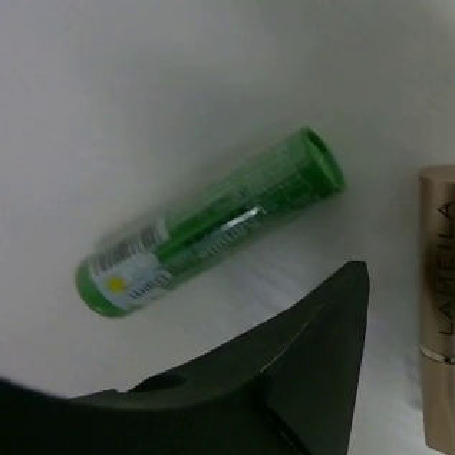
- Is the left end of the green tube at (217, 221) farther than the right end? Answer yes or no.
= Yes.
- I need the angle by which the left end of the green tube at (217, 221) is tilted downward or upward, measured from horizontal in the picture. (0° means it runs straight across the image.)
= Down by 32°.
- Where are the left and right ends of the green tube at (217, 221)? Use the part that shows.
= (86, 304) and (328, 151)
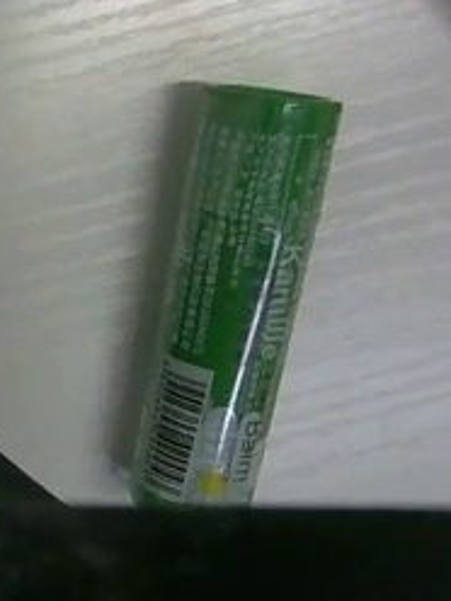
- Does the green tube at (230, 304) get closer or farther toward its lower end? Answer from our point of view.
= Farther.
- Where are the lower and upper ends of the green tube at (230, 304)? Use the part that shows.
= (183, 517) and (276, 90)
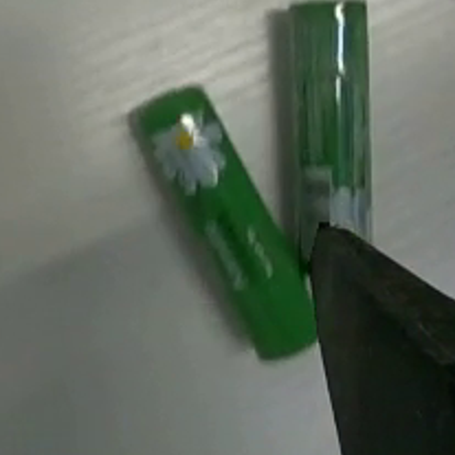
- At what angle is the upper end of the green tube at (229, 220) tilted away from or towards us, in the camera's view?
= Towards by 13°.
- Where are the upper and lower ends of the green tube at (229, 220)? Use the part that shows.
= (161, 95) and (300, 350)
